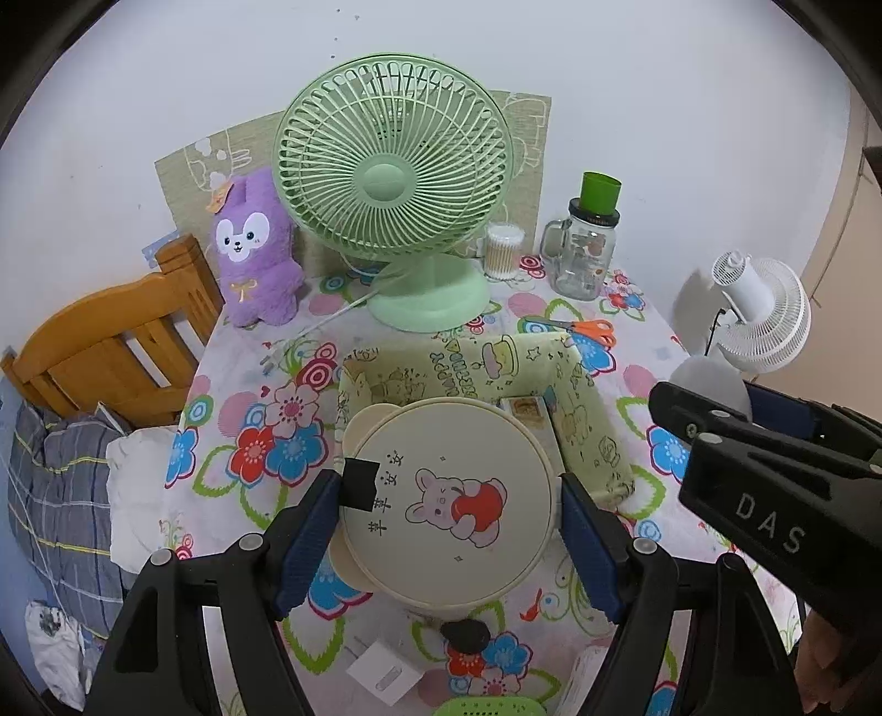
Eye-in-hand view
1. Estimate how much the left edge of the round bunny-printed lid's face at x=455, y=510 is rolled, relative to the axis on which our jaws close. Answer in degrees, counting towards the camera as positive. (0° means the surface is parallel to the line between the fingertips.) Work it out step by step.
Normal (right, down, forward): [-0.12, -0.47, -0.87]
Line between the fingertips: [1.00, 0.01, 0.00]
Result: -7
